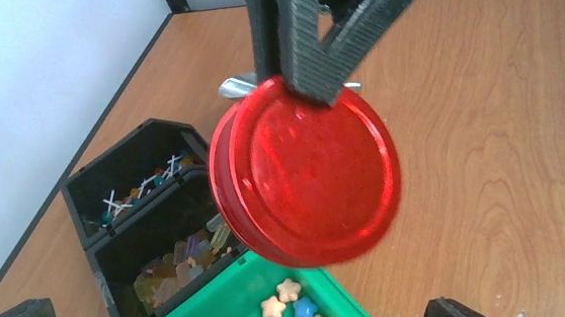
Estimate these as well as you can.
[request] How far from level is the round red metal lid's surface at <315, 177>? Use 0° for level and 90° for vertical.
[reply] 45 deg.
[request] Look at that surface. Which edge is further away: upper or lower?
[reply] Upper.
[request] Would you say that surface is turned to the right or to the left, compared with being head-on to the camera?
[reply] Right.
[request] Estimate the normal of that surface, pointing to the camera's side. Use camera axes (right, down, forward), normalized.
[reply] x=0.43, y=-0.27, z=-0.86
